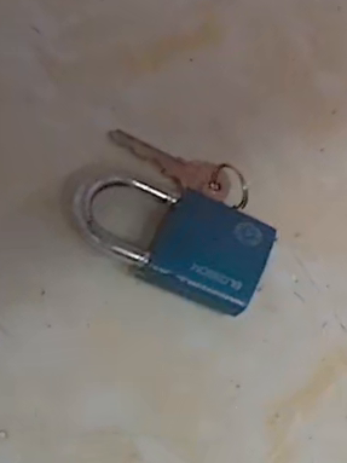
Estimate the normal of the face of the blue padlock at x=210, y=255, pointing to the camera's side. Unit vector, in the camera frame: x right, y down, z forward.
x=0.35, y=-0.41, z=-0.84
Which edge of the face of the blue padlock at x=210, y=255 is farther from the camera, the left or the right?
right
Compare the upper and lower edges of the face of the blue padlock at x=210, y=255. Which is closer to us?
lower
